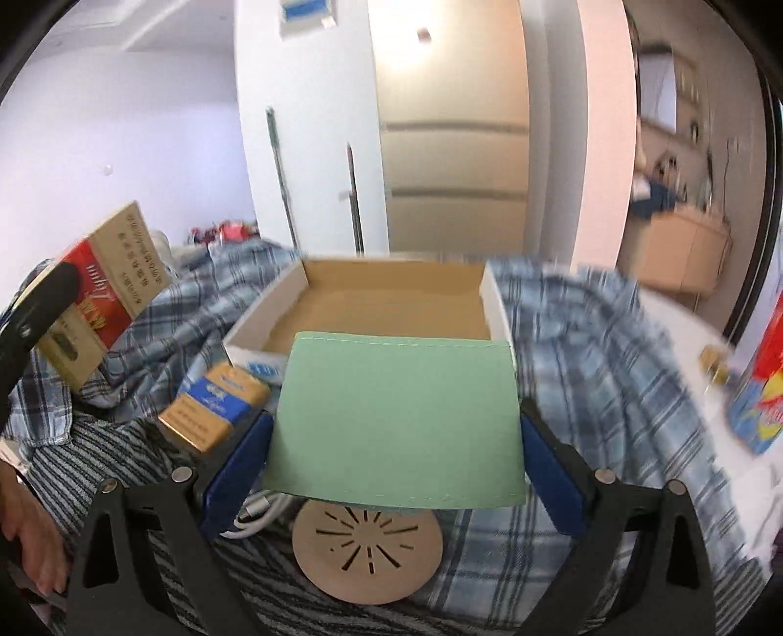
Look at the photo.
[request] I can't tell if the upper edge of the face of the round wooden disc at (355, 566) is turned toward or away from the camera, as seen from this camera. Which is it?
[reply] Away
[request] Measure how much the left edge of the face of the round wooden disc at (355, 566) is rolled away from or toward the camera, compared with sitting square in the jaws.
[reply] Toward by 5 deg
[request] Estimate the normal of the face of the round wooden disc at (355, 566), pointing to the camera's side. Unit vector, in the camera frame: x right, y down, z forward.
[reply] (0.09, -0.93, -0.36)
